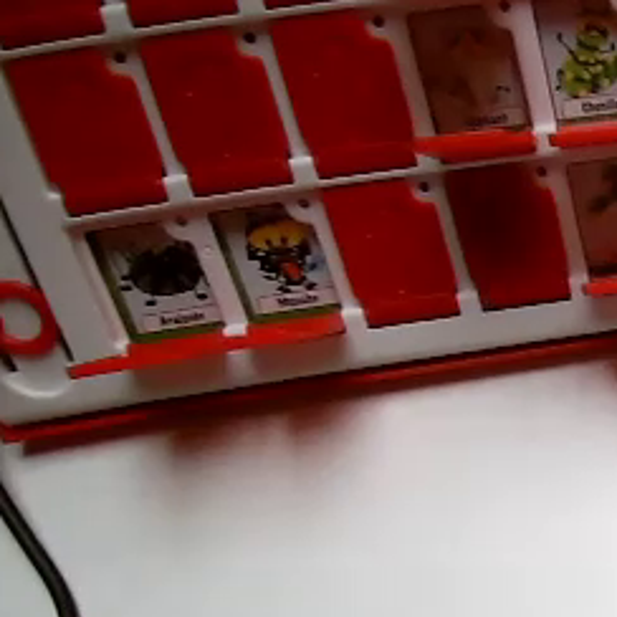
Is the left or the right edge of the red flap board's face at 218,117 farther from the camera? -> left
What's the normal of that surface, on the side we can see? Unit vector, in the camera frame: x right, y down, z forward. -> x=-0.24, y=0.20, z=-0.95
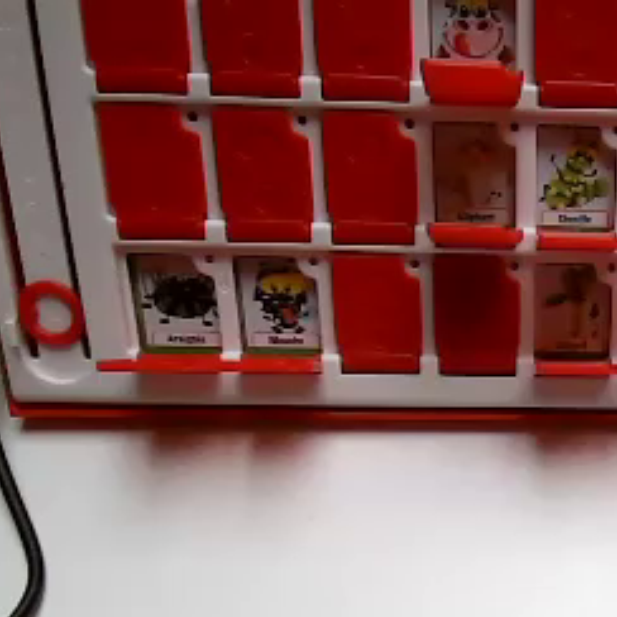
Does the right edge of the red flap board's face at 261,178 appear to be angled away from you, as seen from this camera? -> no
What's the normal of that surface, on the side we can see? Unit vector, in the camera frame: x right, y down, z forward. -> x=-0.16, y=0.10, z=-0.98
